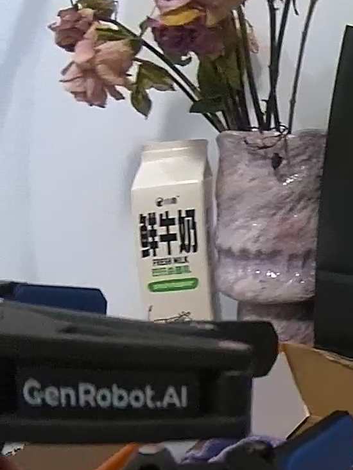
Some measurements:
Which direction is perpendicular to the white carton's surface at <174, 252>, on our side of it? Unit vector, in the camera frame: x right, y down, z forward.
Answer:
[-0.21, 0.15, -0.97]
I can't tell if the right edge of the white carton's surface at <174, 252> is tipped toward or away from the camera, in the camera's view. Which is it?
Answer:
toward
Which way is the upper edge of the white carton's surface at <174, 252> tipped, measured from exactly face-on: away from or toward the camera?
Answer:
toward
